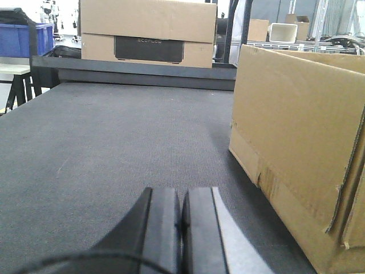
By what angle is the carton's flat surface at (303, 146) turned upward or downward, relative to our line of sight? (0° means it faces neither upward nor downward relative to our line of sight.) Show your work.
Normal (right, down, forward): x=-0.99, y=0.03, z=-0.15
Result: 5 degrees down
